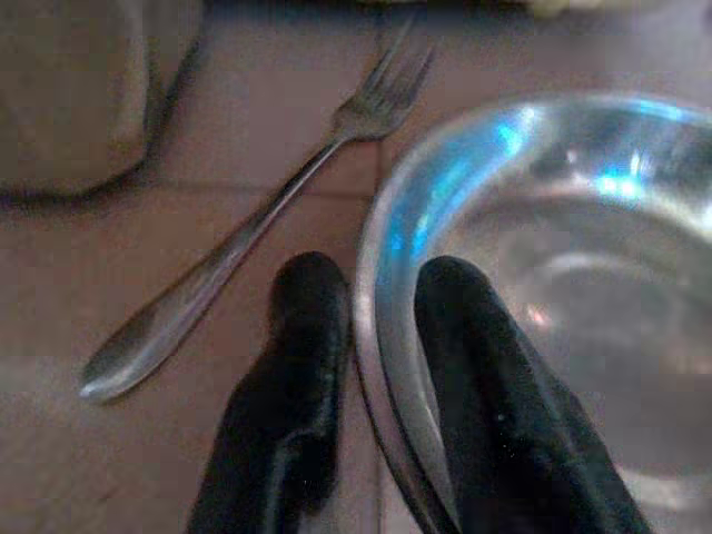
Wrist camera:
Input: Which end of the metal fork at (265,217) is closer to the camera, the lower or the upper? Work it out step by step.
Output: Ends: lower (90,402); upper (430,45)
Axis, upper to lower (right, down, forward): [-0.53, 0.71, -0.47]
Result: lower
